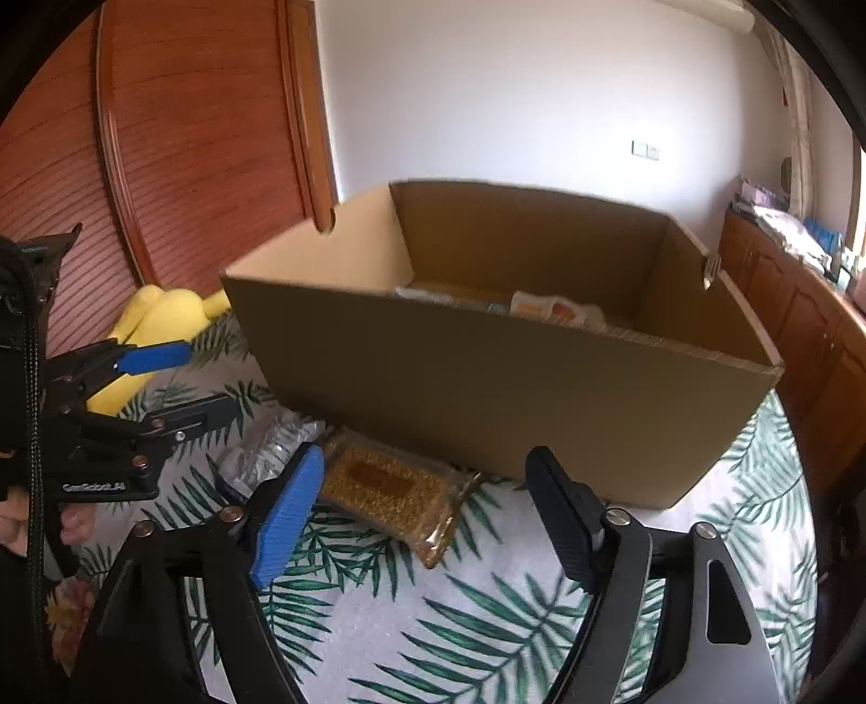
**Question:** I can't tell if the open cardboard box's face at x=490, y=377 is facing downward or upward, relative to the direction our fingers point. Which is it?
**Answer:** down

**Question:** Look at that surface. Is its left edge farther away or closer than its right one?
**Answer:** farther away

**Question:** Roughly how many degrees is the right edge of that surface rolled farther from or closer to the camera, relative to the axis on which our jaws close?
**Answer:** closer by 22°

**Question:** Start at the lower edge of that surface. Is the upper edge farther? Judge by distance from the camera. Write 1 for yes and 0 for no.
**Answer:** 0

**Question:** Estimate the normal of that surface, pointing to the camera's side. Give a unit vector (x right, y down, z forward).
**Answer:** (-0.36, 0.64, -0.68)

